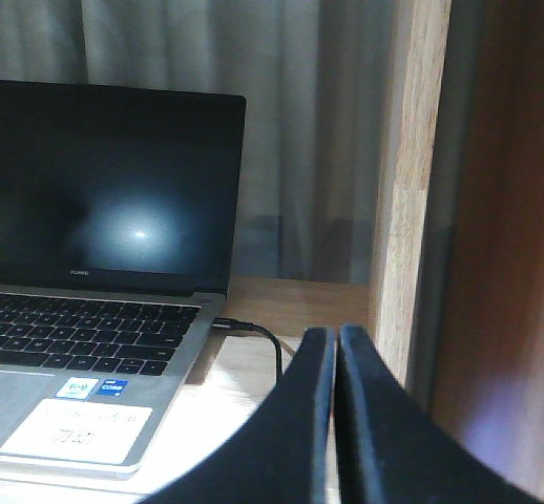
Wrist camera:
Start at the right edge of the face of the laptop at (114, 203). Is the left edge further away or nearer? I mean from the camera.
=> Further away
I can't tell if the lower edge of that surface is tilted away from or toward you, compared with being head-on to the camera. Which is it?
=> Toward me
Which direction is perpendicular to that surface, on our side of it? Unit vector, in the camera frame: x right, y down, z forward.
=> [-0.09, -0.09, -0.99]
